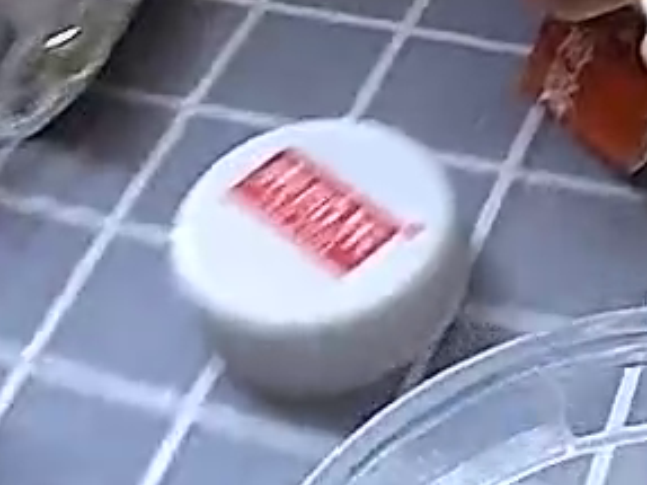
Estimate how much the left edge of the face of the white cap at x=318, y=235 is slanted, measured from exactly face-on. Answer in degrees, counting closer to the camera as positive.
-12

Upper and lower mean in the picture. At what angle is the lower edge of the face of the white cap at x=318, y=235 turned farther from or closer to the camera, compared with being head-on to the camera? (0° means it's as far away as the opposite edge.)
closer by 43°

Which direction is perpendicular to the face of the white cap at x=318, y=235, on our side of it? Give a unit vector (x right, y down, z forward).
x=-0.16, y=-0.67, z=-0.73

